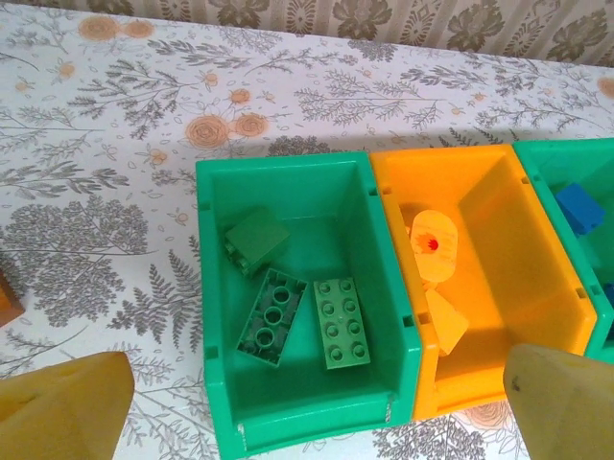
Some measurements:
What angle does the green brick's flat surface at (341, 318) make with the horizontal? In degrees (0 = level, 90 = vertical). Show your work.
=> Normal (right, down, forward): x=0.08, y=-0.43, z=-0.90
Up: x=0.12, y=-0.44, z=-0.89
Result: 2°
